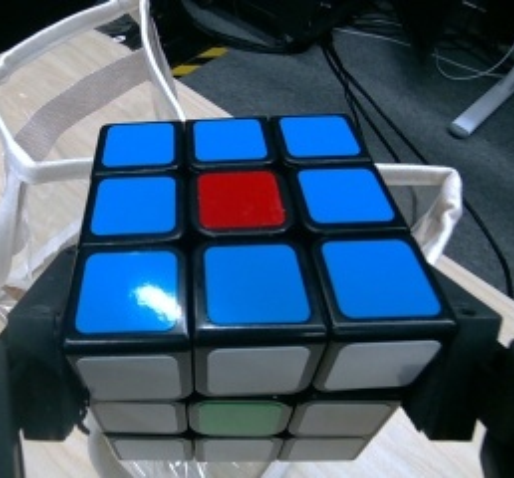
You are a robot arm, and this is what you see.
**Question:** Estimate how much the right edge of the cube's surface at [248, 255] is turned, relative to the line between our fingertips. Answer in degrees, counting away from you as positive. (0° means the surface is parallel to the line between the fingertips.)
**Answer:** -2

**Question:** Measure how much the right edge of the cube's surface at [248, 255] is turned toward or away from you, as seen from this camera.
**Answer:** Away from me by 5°

